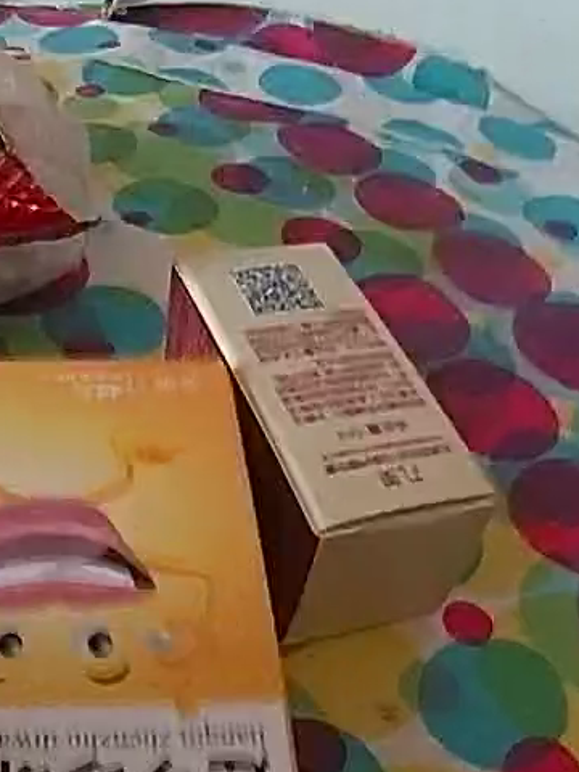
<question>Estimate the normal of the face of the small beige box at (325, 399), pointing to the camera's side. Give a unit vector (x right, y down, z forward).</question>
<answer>[0.18, -0.73, -0.66]</answer>
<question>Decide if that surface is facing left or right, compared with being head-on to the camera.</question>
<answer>Right.</answer>
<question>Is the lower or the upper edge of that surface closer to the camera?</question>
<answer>Lower.</answer>
